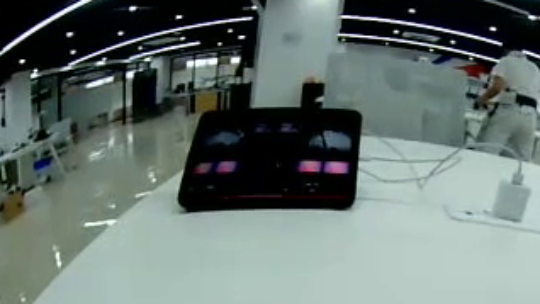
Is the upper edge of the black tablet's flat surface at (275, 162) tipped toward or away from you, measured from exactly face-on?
Away.

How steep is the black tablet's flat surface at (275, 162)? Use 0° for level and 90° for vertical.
48 deg.

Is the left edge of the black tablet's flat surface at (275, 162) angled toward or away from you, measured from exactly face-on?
Away.

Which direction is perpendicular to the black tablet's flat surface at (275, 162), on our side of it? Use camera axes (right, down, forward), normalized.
(-0.14, -0.51, -0.85)

